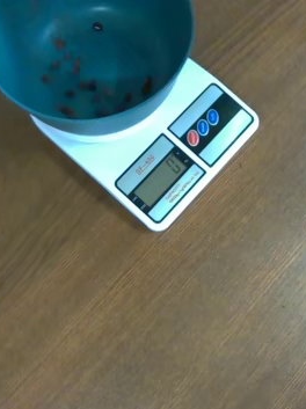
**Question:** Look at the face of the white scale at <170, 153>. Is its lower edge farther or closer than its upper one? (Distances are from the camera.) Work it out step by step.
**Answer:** Normal (right, down, forward): x=0.06, y=-0.19, z=-0.98
Result: Closer.

